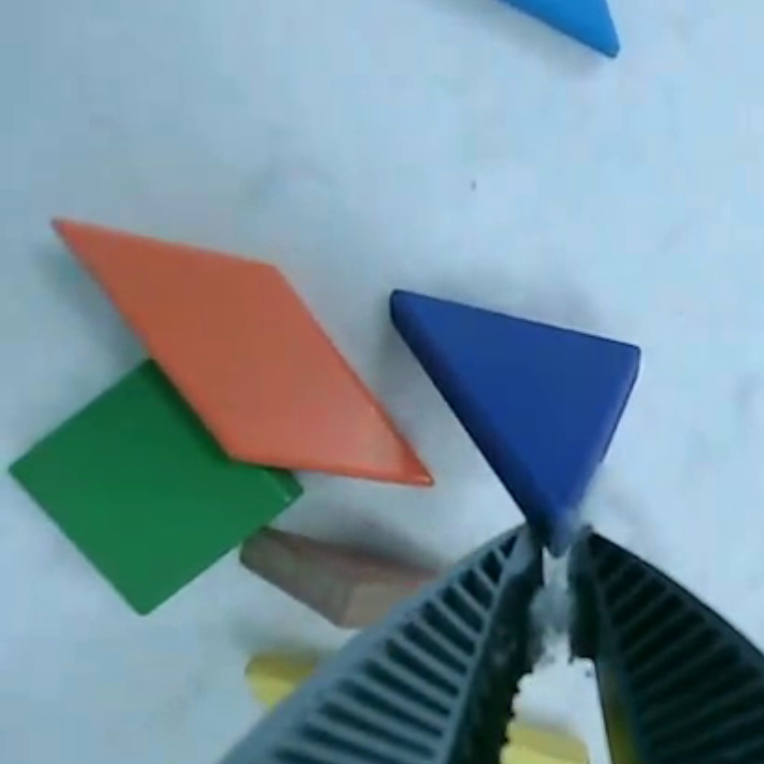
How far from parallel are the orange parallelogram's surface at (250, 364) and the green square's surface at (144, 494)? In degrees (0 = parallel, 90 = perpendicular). 24°.
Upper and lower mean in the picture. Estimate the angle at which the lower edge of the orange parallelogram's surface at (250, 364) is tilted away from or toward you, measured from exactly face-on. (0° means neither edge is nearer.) 8° toward me.
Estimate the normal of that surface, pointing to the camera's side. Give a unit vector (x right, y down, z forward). x=0.14, y=-0.12, z=-0.98
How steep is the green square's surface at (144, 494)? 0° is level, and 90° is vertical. 1°.
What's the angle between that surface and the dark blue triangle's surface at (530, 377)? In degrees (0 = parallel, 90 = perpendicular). 51°.
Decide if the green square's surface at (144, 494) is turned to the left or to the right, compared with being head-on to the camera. To the left.
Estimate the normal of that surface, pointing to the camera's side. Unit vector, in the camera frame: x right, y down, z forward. x=-0.18, y=0.13, z=-0.97
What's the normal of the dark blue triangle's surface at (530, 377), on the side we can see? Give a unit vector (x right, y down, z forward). x=-0.02, y=-0.68, z=-0.73
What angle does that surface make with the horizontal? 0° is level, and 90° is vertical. 51°.
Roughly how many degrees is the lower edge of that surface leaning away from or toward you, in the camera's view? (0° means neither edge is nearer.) 43° toward me.
